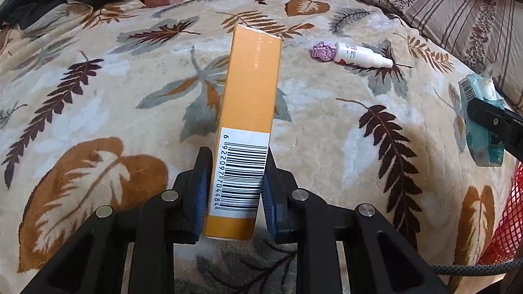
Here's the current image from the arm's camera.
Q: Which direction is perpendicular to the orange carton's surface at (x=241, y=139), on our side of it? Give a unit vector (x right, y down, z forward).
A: (0.27, 0.15, -0.95)
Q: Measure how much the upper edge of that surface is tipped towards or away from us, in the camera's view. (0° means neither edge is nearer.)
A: towards by 7 deg
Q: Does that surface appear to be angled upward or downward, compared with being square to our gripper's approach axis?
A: up
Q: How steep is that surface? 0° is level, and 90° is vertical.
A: 46 deg
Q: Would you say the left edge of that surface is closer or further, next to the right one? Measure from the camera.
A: closer
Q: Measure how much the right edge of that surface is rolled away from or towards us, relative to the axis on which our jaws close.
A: away by 8 deg
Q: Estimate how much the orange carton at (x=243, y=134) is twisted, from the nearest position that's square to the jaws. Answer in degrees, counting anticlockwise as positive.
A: -9
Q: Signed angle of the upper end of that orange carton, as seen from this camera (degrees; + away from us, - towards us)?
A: -5
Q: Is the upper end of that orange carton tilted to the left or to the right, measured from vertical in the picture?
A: right
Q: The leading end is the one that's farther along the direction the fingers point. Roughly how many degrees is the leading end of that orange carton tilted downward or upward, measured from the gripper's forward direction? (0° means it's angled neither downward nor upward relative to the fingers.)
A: up by 69 deg
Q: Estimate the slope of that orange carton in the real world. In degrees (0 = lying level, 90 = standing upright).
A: 44 deg
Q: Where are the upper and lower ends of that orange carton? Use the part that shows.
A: (x=259, y=27) and (x=225, y=240)
